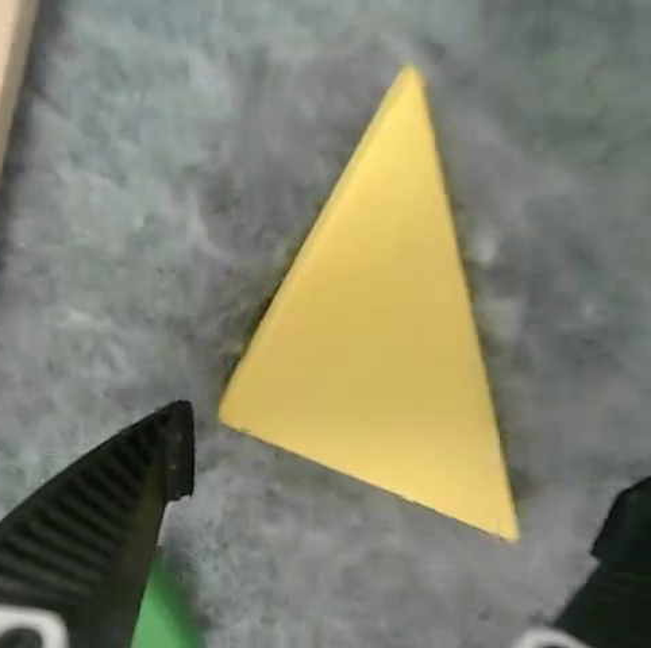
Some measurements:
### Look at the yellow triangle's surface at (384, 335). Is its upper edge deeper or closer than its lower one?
closer

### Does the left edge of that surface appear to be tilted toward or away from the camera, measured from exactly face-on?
toward the camera

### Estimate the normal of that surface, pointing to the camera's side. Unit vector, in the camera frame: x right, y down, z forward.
[0.12, 0.37, -0.92]

